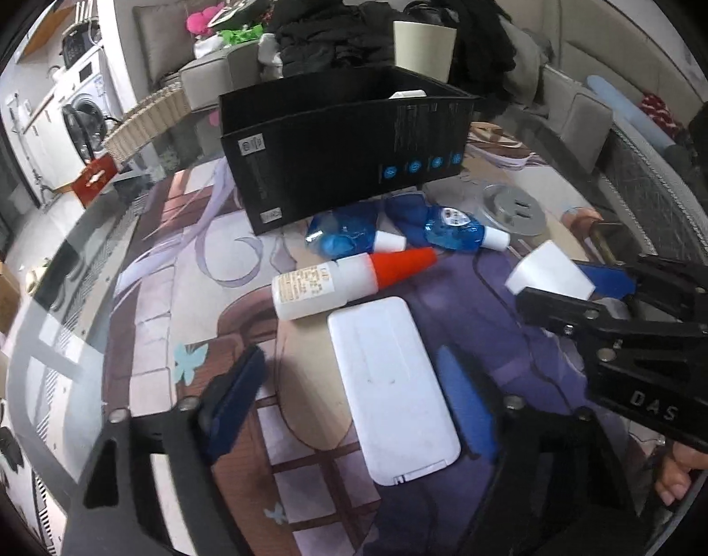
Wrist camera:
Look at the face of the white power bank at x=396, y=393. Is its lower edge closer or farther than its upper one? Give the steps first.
Normal (right, down, forward): x=-0.02, y=-0.58, z=-0.82
Result: closer
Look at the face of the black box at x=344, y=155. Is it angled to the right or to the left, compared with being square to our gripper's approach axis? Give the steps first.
Normal (right, down, forward): x=0.42, y=0.74, z=-0.53
Fingers: x=-0.02, y=-0.27, z=0.96
Result: to the right
